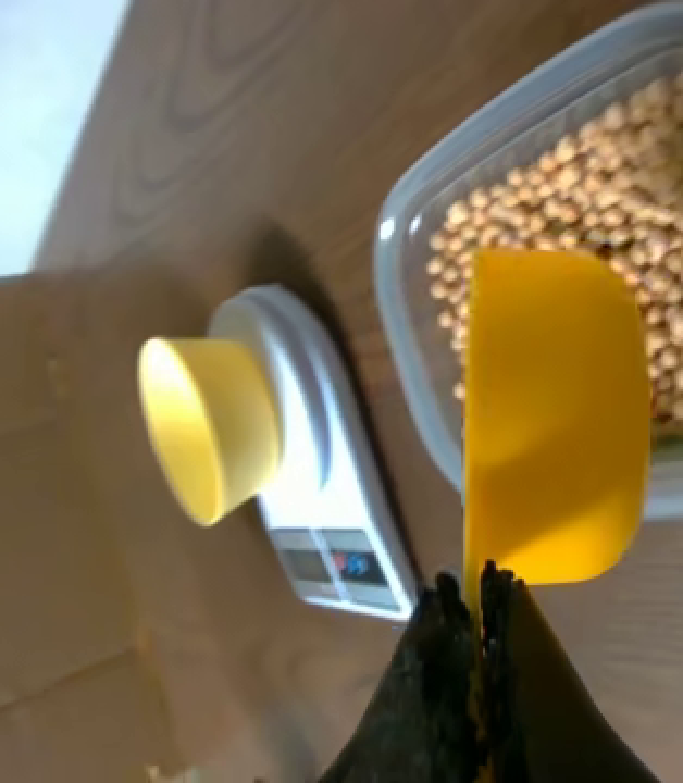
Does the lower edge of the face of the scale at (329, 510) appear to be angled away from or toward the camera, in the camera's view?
away from the camera

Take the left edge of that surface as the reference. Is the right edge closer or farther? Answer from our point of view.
closer

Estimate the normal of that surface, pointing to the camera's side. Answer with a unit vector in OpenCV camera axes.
x=-0.79, y=0.35, z=-0.50

